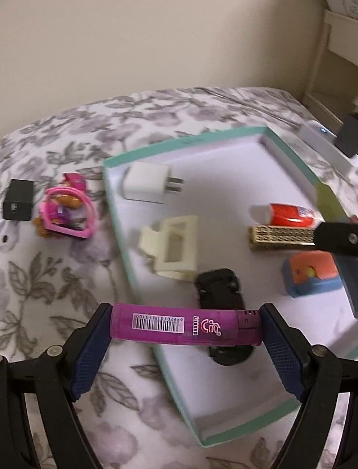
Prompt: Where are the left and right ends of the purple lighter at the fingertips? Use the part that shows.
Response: [110, 318] and [262, 329]

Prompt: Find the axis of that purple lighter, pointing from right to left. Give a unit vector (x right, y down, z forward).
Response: x=-1.00, y=-0.08, z=0.05

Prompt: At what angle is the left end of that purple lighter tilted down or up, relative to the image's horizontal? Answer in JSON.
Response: {"direction": "up", "degrees": 4}

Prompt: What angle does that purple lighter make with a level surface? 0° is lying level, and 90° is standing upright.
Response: 1°

